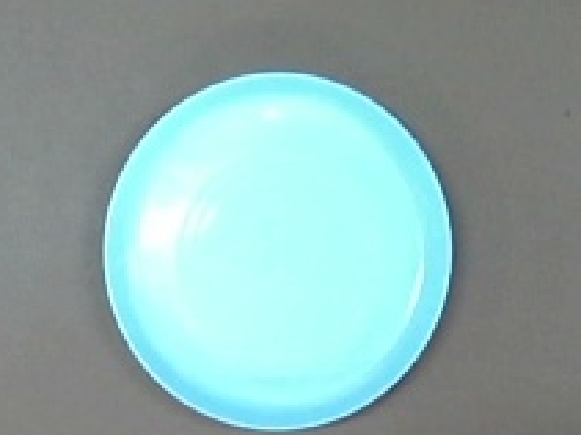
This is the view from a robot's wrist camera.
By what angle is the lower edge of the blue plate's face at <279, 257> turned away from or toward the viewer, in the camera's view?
Toward by 1°

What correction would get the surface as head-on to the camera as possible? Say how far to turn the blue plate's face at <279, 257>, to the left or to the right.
Turn it right by 3°

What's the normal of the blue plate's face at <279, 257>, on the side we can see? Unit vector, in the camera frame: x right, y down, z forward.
[-0.04, -0.05, -1.00]

